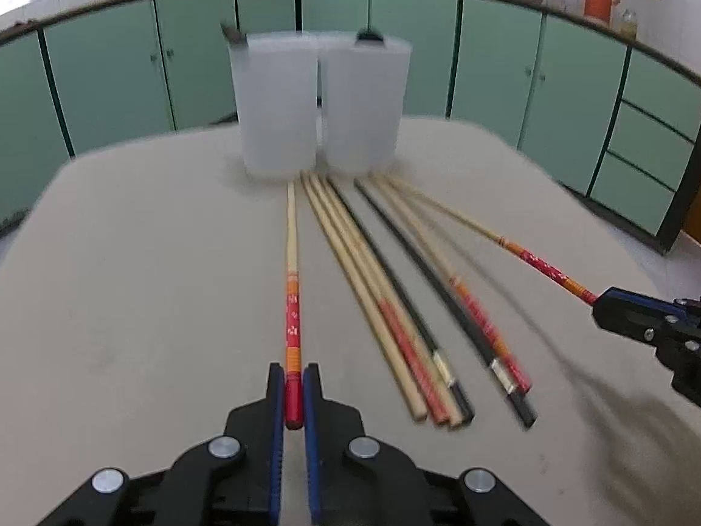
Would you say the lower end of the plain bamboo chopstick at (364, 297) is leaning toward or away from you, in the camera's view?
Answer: Toward me.
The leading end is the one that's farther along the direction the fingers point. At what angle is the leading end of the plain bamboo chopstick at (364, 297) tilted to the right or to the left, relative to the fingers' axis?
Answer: To the left by 15°.
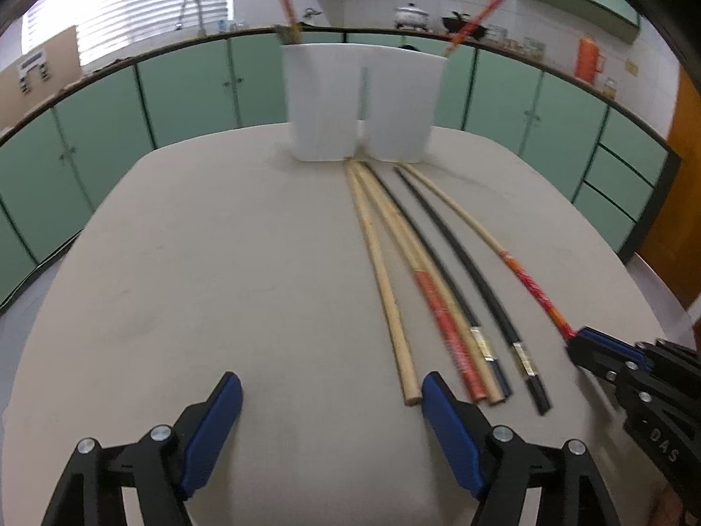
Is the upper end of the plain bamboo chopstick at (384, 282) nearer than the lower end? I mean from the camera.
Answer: No.
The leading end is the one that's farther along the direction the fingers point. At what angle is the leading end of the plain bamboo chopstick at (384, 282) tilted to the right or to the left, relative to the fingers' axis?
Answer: To the left by 6°.
